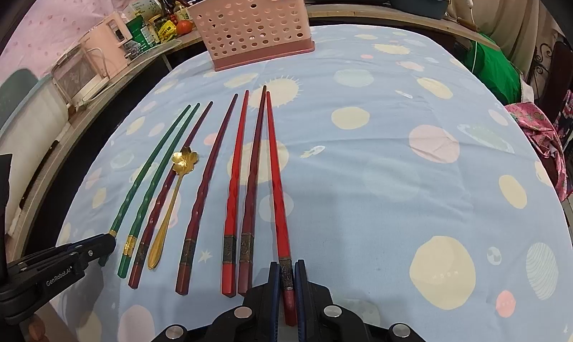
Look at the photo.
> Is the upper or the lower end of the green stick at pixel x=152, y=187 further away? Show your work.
Ends: upper x=199, y=103; lower x=120, y=277
Axis, lower to upper (right, down, forward): [0.10, -0.76, 0.64]
Result: the upper end
